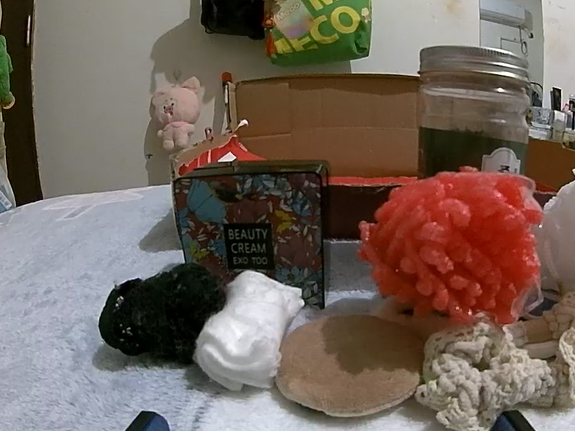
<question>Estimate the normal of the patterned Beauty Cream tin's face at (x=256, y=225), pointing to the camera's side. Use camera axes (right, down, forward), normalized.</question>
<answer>x=-0.19, y=0.26, z=-0.94</answer>
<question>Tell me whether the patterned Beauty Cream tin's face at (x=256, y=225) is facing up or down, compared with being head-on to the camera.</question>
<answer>down</answer>
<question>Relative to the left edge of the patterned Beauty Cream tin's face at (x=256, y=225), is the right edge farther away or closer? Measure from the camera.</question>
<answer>closer</answer>
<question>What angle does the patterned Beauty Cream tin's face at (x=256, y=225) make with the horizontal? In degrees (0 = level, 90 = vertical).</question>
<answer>89°</answer>
